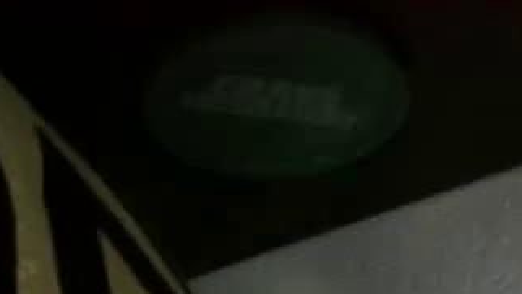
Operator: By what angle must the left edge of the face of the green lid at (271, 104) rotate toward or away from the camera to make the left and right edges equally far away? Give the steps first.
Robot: Normal (right, down, forward): (0.03, 0.87, -0.49)
Result: Turn it 4 degrees away from the camera.
